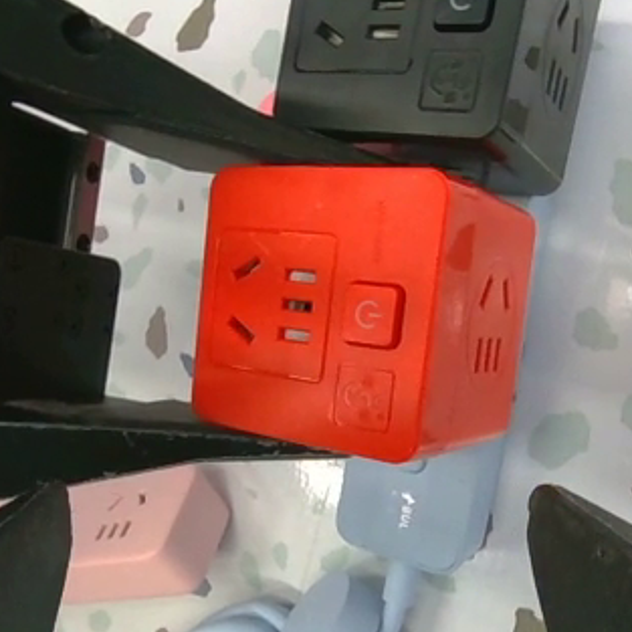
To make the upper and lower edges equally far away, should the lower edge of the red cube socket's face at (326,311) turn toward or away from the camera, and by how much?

turn it 3° away from the camera

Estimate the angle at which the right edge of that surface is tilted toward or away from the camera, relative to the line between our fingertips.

32° toward

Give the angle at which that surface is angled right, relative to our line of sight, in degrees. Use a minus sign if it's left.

-31

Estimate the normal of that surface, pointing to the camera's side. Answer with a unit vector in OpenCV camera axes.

(-0.52, -0.04, -0.85)

